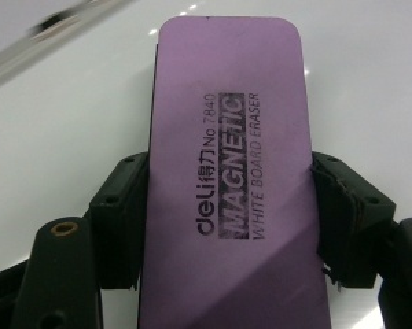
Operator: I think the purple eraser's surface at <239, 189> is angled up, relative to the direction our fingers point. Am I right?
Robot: Yes
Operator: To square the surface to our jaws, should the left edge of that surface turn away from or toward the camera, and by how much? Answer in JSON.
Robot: {"turn": "none", "degrees": 0}
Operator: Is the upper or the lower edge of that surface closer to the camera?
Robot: Lower
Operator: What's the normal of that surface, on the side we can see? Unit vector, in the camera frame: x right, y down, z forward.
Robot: x=0.03, y=-0.32, z=-0.95
